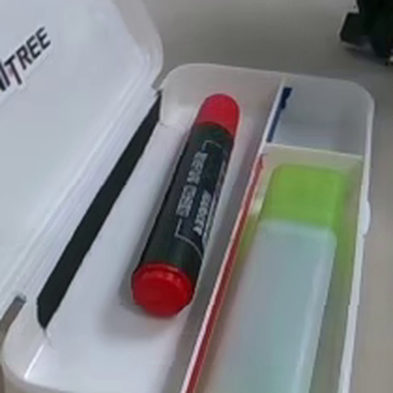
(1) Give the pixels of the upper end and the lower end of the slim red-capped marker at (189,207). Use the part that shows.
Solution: (224,94) and (155,316)
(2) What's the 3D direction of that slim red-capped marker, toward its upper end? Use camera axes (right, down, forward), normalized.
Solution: x=0.17, y=-0.55, z=0.82
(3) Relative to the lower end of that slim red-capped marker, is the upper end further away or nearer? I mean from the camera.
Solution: further away
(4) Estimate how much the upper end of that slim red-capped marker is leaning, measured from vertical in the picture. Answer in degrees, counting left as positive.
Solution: -17
